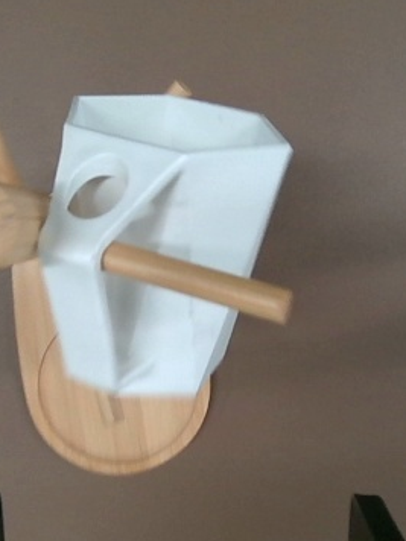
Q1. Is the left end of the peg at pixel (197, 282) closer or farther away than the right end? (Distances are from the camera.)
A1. farther away

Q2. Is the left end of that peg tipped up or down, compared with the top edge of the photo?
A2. up

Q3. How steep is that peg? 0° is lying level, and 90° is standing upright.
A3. 18°

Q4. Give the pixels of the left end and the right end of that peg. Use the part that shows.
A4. (102, 254) and (291, 309)

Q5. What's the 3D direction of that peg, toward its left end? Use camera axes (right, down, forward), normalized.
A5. x=-0.94, y=-0.26, z=0.23

